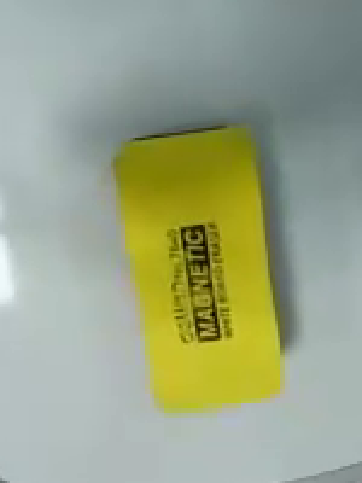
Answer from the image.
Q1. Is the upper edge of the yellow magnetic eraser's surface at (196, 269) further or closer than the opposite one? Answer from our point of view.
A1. closer

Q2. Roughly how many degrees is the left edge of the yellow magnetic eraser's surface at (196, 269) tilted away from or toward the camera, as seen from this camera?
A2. 4° toward

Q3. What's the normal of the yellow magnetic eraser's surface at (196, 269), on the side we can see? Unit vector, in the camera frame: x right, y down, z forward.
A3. x=0.03, y=0.24, z=-0.97

